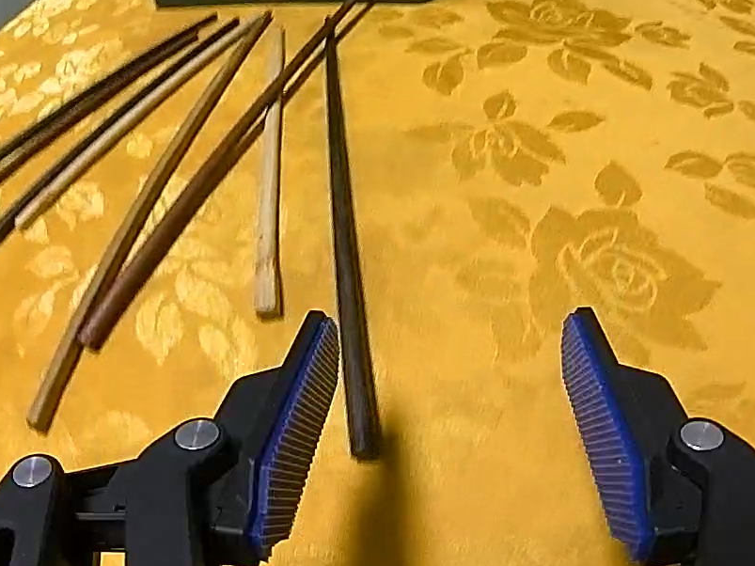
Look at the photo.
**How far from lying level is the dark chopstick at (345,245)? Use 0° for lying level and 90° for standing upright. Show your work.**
Ends: upper (331,29); lower (370,460)
Axis, lower to upper (right, down, forward): x=-0.11, y=-0.76, z=0.64
Up: x=-0.14, y=-0.60, z=-0.78
Result: 1°

